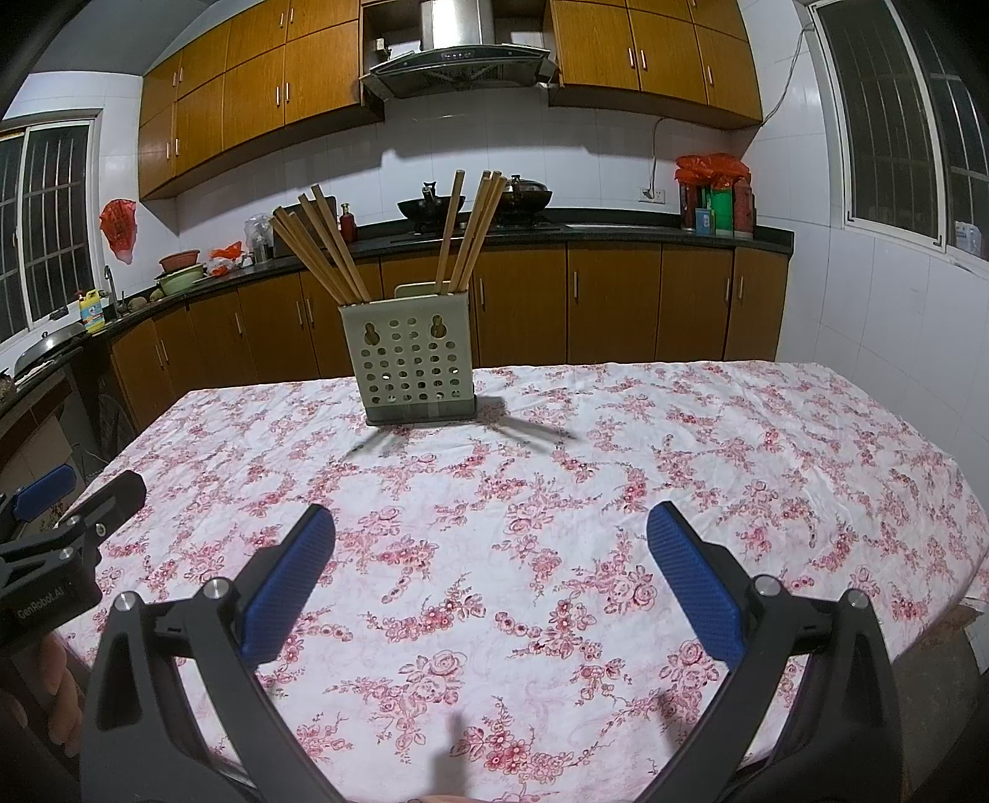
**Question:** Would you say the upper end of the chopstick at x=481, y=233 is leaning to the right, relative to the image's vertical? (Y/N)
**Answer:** Y

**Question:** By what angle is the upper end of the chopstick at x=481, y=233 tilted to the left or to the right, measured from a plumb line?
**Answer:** 21° to the right

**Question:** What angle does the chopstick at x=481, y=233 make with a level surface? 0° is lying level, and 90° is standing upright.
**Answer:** 65°

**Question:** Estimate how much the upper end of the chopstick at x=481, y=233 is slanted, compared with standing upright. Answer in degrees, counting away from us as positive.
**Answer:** -13

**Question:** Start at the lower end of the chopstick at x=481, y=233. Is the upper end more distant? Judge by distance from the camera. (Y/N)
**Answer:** N

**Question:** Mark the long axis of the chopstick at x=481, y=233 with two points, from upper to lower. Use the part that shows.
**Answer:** x=502, y=174 and x=461, y=293

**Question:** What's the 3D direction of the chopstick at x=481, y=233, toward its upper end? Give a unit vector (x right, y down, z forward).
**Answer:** [0.32, -0.72, -0.61]

